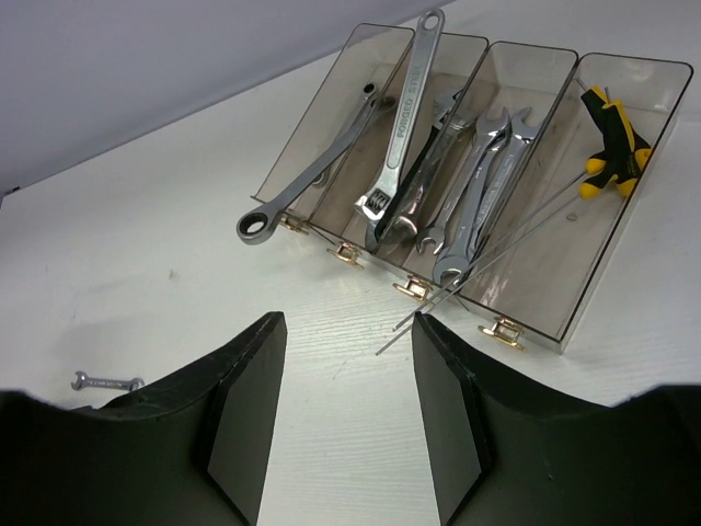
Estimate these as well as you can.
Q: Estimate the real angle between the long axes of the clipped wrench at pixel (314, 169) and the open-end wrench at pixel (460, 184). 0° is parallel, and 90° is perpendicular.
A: 22 degrees
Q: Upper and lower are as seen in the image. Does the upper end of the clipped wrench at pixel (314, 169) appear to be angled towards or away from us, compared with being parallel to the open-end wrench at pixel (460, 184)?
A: away
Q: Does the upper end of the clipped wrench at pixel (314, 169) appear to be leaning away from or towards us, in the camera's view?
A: away
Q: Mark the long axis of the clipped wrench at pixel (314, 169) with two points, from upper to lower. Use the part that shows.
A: (389, 95) and (243, 241)
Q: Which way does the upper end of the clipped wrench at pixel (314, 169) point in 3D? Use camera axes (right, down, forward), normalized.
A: (0.59, -0.71, 0.39)
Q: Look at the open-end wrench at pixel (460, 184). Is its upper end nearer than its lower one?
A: no
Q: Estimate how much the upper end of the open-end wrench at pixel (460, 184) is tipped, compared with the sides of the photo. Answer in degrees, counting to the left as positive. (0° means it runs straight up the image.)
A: -27
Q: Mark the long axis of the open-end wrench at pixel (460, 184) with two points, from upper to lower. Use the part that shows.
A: (500, 106) and (424, 254)
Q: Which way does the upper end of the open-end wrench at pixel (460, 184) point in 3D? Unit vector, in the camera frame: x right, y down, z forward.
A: (0.47, -0.88, 0.08)
